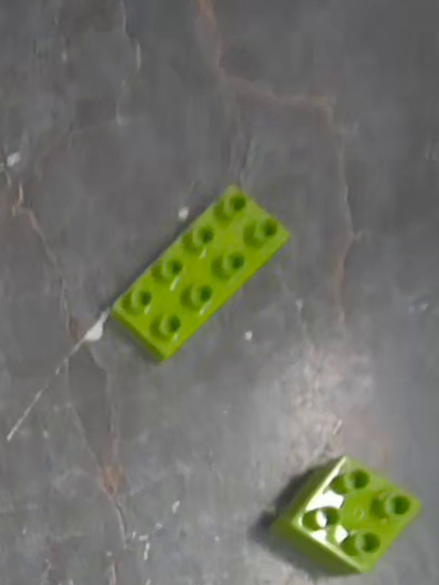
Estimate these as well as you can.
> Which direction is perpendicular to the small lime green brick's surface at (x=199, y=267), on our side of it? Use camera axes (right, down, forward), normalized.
(0.28, -0.36, -0.89)
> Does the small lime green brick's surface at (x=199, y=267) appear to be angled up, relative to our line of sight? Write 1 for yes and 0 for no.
1
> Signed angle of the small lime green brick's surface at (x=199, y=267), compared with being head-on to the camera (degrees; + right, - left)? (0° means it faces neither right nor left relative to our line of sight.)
16
